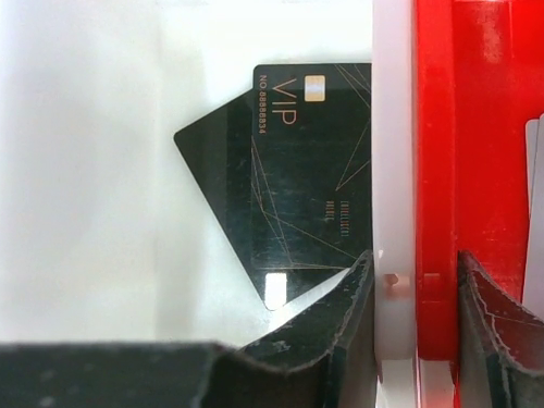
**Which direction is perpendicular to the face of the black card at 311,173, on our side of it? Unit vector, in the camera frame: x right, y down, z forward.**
[-0.38, -0.06, -0.92]

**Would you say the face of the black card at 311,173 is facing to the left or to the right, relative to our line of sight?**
To the left

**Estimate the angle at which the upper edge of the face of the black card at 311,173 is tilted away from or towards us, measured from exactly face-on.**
Away from us by 8°

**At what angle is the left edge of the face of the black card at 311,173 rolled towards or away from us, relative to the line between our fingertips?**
Away from us by 5°

